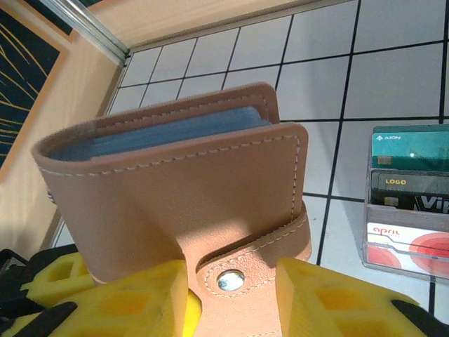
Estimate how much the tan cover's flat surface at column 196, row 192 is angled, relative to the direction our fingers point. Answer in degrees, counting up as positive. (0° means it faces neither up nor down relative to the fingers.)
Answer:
-6
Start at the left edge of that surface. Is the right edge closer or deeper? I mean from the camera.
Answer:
Deeper.
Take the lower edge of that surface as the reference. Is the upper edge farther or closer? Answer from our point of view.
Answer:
Closer.
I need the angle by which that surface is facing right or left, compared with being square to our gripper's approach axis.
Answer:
Right by 13°.
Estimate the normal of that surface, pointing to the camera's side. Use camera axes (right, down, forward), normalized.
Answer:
x=0.22, y=0.50, z=-0.83
